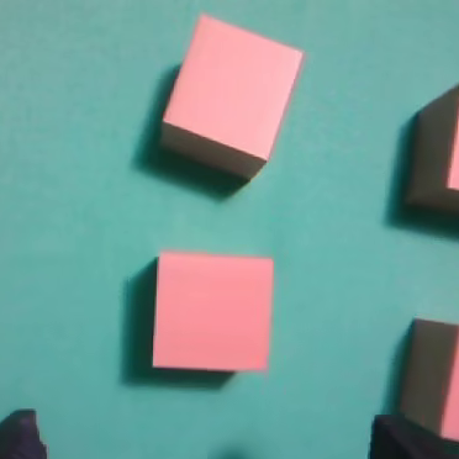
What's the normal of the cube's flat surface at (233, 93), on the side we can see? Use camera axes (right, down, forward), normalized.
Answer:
[0.06, -0.09, -0.99]
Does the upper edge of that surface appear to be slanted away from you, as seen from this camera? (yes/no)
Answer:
yes
